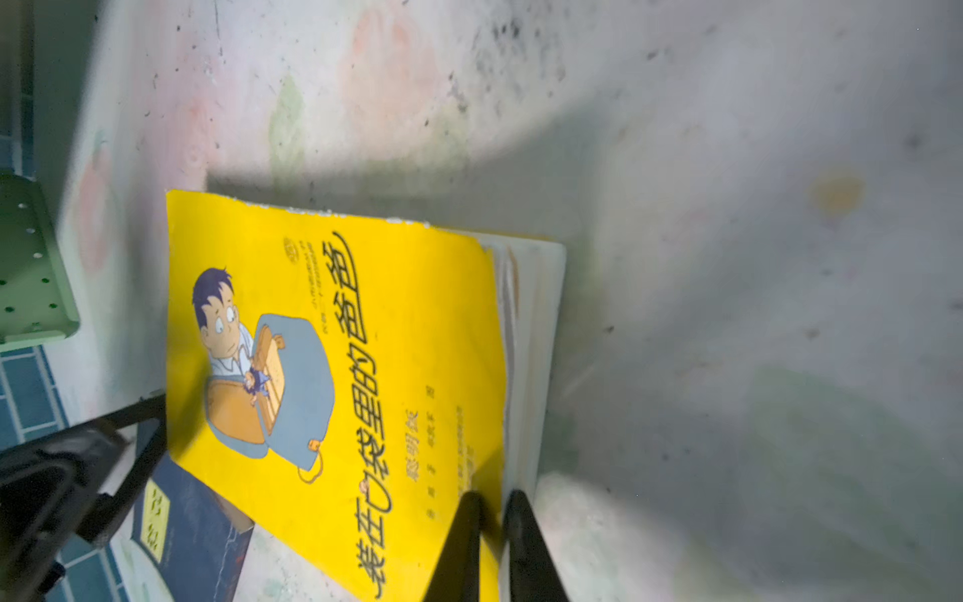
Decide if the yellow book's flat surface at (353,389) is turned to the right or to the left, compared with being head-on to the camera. left
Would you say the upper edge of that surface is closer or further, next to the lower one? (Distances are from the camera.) closer
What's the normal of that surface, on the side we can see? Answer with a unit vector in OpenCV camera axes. [-0.53, 0.11, -0.84]
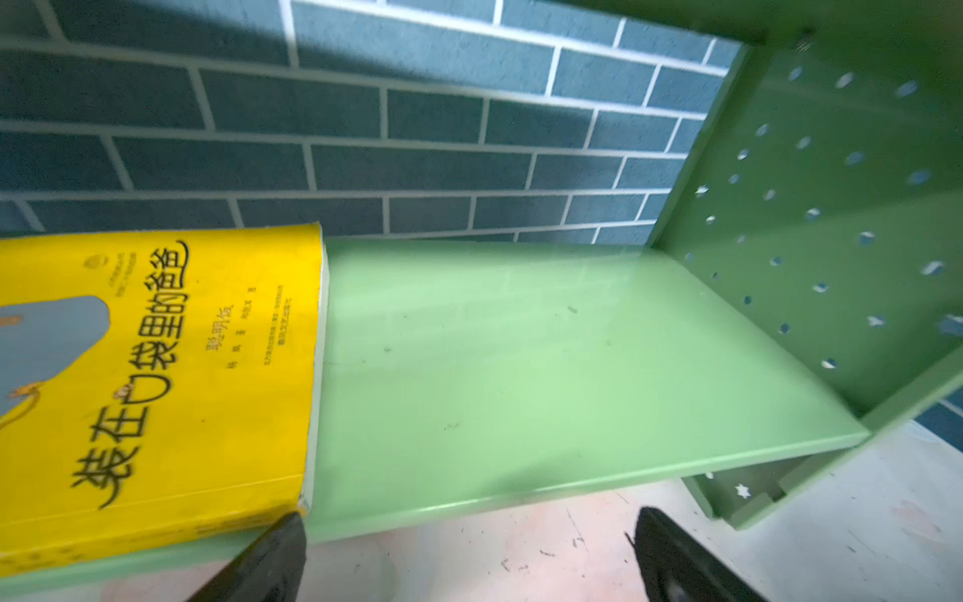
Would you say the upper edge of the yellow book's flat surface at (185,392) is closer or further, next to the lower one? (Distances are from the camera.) further
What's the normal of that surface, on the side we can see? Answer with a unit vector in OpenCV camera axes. [0.14, -0.74, -0.65]
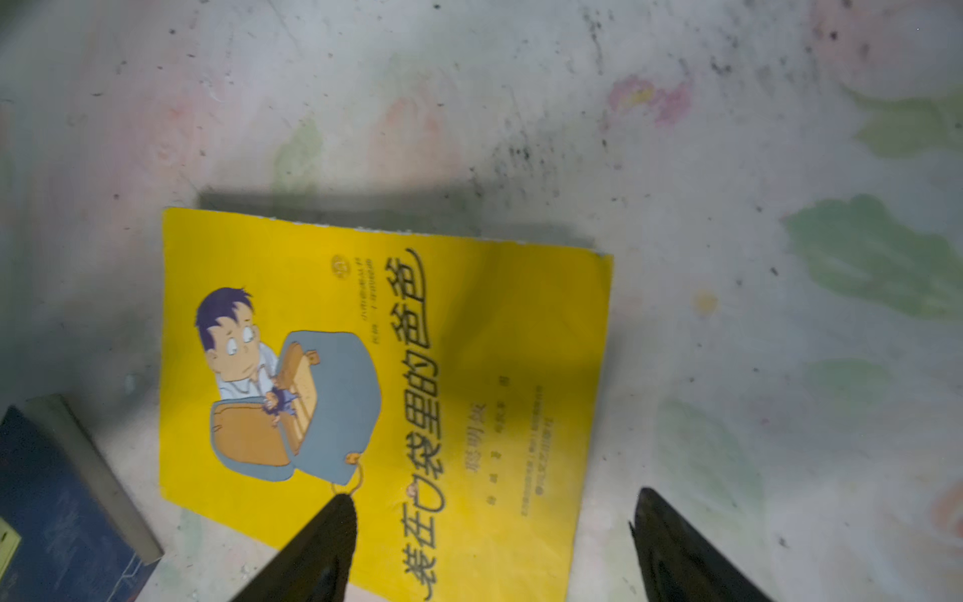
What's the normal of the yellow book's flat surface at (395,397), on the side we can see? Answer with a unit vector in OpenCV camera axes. [-0.32, 0.06, -0.95]
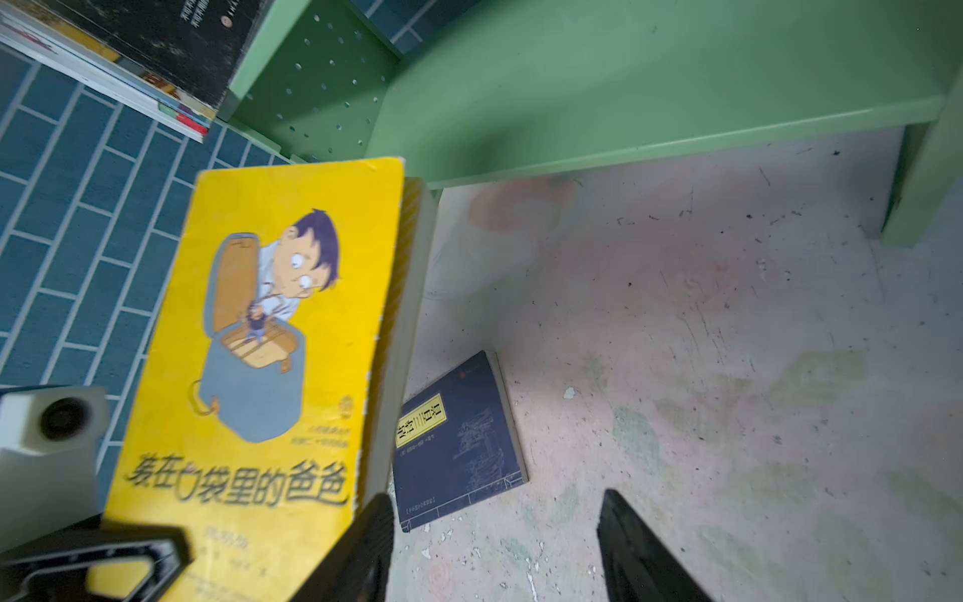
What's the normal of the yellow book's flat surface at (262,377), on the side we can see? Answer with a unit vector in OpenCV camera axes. [-0.23, -0.23, -0.95]
